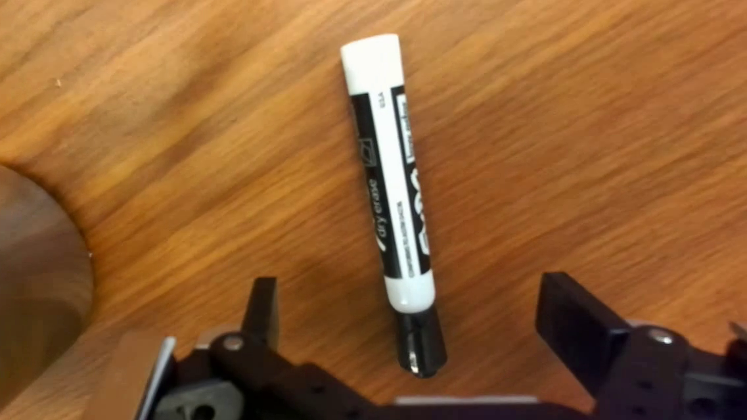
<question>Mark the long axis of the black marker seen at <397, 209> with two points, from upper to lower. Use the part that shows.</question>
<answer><368, 37> and <426, 377></answer>
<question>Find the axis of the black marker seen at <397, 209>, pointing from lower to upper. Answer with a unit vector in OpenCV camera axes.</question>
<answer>x=-0.18, y=-0.95, z=-0.25</answer>
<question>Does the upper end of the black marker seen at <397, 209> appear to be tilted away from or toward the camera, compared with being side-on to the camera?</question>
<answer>toward</answer>
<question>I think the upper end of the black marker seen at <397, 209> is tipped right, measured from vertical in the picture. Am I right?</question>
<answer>no</answer>
